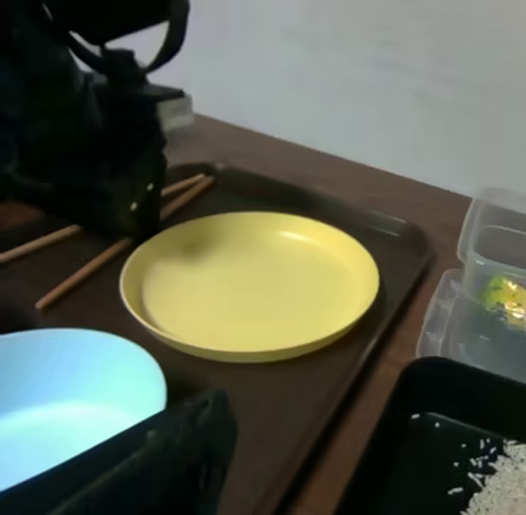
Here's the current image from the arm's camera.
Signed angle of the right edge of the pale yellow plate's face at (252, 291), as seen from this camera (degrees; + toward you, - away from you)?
3
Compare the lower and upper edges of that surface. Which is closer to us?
lower
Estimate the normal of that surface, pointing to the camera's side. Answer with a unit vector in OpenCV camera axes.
x=-0.01, y=-0.83, z=-0.56
